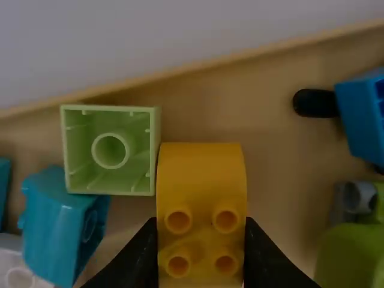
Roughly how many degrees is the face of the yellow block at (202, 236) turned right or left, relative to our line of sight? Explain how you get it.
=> Normal (right, down, forward): x=0.00, y=0.03, z=-1.00
Result: 2 degrees right
